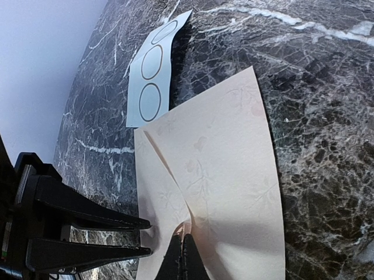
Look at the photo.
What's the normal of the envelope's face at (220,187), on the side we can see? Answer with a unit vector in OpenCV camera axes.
(-0.69, -0.20, -0.70)
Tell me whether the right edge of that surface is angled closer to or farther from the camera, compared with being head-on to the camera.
closer to the camera
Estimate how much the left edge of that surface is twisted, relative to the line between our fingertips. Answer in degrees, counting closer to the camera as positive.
-44
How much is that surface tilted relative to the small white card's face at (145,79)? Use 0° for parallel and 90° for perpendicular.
11°
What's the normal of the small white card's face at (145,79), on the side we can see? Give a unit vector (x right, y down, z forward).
(-0.72, -0.02, -0.69)
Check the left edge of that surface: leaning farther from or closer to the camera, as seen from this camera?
farther from the camera
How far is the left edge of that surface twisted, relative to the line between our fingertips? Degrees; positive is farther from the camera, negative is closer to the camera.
47
